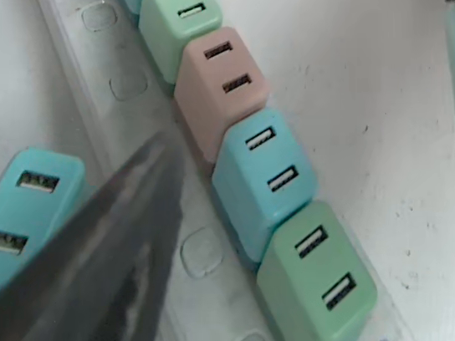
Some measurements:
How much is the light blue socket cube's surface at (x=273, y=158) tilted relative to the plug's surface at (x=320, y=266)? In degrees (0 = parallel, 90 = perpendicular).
1°.

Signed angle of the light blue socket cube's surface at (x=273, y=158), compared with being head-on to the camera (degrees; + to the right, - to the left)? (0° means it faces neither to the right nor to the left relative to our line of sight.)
8

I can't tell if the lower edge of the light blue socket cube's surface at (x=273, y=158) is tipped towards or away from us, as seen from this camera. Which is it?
Towards us.

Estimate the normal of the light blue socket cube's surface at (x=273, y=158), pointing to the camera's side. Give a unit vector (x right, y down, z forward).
(0.07, -0.43, -0.90)

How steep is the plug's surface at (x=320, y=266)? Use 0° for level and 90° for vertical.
2°.

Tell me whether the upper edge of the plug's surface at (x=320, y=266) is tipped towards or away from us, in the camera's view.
Away from us.

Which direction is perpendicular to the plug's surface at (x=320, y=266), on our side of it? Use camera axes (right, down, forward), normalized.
(0.06, -0.43, -0.90)

